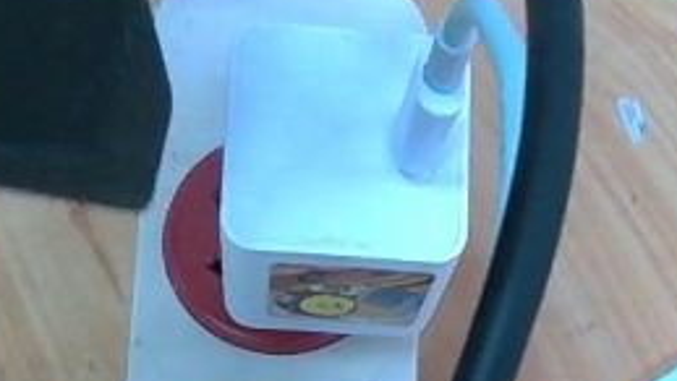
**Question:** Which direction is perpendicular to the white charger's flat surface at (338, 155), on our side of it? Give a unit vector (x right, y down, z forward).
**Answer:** (0.06, -0.39, -0.92)

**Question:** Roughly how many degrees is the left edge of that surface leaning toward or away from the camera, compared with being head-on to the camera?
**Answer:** 4° toward.

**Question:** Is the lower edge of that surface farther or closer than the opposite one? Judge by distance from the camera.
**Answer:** Closer.

